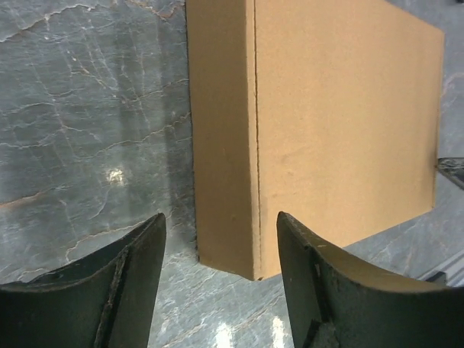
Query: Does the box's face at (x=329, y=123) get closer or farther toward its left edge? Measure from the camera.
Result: closer
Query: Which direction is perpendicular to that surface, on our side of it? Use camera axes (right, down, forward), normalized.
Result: x=0.61, y=0.06, z=-0.79
